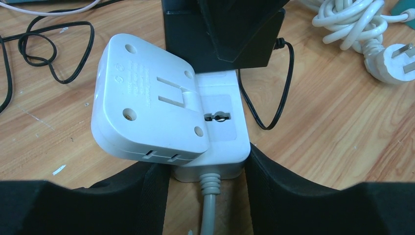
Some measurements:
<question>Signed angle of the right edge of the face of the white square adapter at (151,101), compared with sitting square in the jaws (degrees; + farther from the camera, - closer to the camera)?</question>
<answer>39</answer>
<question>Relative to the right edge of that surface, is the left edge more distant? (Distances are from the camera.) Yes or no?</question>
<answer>no</answer>
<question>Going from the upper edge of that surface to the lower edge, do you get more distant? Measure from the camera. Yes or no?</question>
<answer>no</answer>
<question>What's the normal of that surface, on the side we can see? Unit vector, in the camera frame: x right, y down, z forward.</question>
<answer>[0.62, -0.51, -0.60]</answer>
